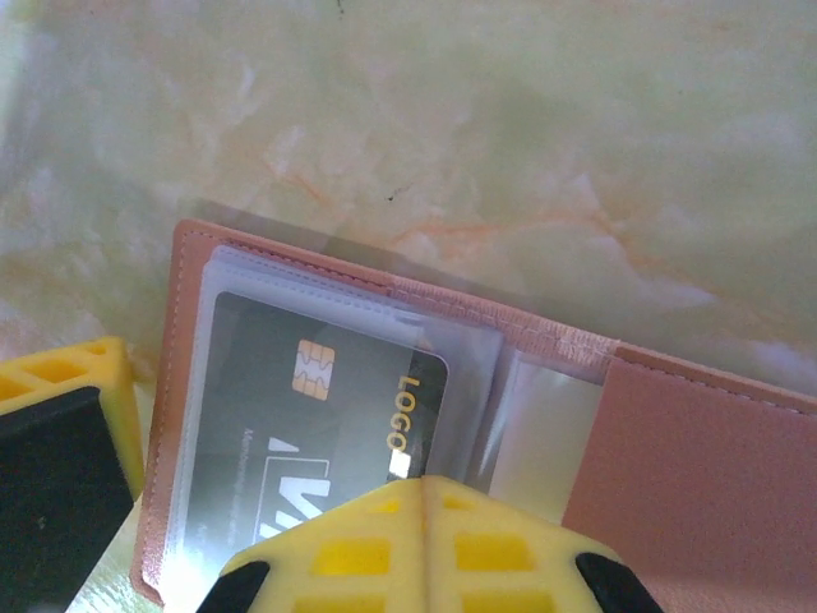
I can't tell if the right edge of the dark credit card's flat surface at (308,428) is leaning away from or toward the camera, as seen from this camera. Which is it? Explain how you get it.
Normal (right, down, forward): (-0.36, 0.06, -0.93)
Result: toward the camera
